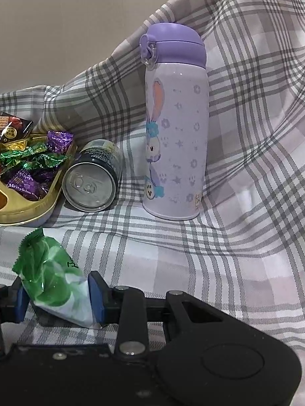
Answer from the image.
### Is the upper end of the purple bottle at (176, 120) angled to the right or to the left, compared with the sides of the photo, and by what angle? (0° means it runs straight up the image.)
Right by 1°

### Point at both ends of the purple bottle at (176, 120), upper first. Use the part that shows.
(172, 22) and (168, 220)

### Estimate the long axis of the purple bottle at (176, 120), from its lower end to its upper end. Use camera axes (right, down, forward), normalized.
x=0.09, y=-0.91, z=-0.39

